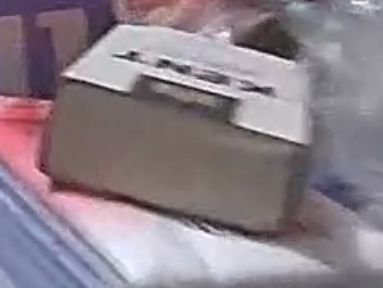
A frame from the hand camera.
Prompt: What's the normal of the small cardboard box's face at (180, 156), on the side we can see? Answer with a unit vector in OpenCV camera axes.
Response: [-0.19, 0.32, -0.93]

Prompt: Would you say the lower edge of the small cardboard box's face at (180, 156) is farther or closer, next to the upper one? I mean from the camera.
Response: farther

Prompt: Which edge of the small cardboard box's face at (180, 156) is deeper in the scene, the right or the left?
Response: left

